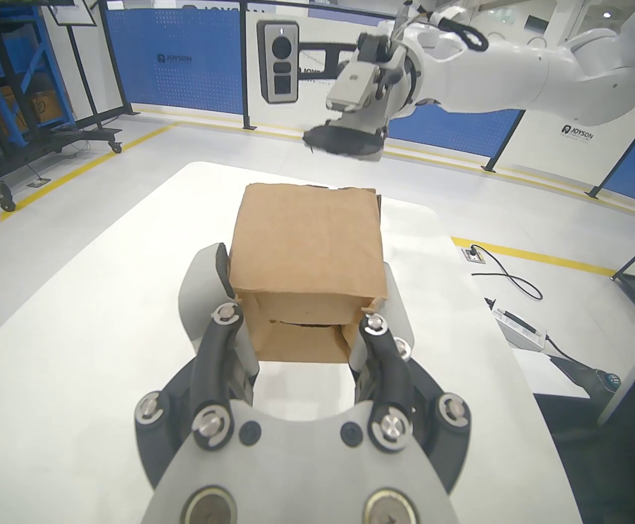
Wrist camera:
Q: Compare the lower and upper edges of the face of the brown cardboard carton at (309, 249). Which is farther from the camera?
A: the upper edge
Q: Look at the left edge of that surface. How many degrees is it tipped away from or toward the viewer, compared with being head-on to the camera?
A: 7 deg toward the viewer
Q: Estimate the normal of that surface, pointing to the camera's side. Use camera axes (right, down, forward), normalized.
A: (0.12, -0.59, -0.80)
